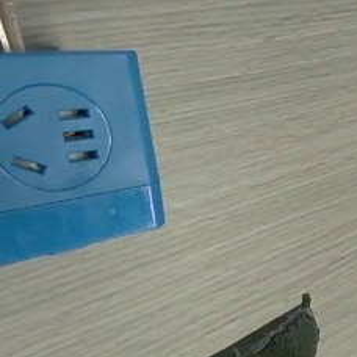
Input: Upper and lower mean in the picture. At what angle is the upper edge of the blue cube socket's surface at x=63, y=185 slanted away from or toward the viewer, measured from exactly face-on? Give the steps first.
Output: Normal (right, down, forward): [0.44, 0.10, -0.89]
Result: toward the viewer by 6°
